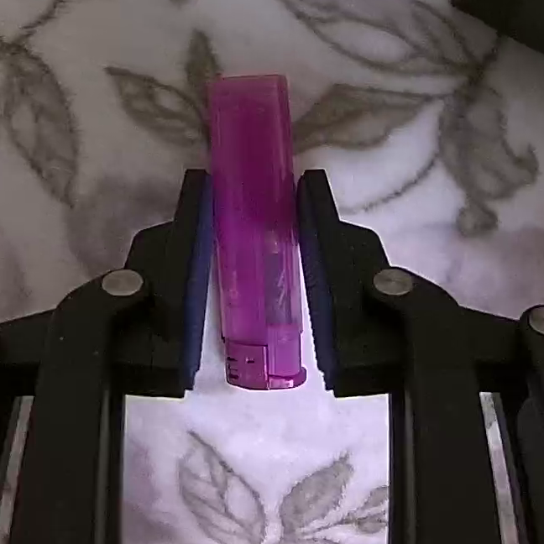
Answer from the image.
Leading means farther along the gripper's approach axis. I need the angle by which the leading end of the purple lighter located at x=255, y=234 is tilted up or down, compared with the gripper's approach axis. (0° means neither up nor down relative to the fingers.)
up by 67°
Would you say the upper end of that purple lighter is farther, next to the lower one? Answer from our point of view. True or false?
false
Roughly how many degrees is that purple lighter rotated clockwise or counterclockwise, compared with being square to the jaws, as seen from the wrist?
counterclockwise by 4°
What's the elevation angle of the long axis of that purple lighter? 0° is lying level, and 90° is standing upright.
2°
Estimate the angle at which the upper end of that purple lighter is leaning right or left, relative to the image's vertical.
left by 4°
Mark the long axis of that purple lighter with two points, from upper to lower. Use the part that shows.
x=244, y=75 and x=266, y=390
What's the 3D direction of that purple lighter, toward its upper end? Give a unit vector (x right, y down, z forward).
[-0.06, -0.96, -0.29]
